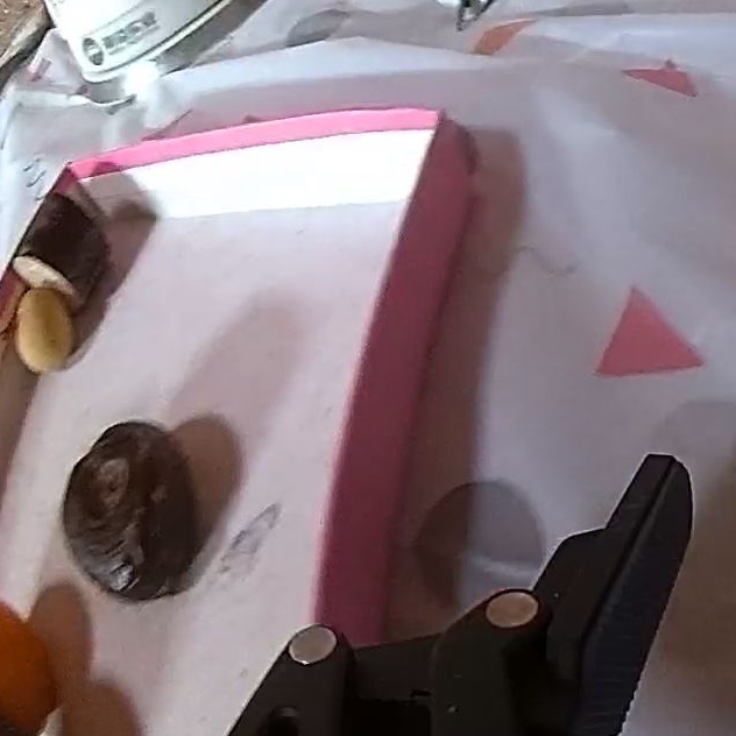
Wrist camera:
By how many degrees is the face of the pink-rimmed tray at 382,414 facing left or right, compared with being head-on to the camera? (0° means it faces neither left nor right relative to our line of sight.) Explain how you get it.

Normal (right, down, forward): (0.88, 0.03, -0.47)
Result: 63 degrees right

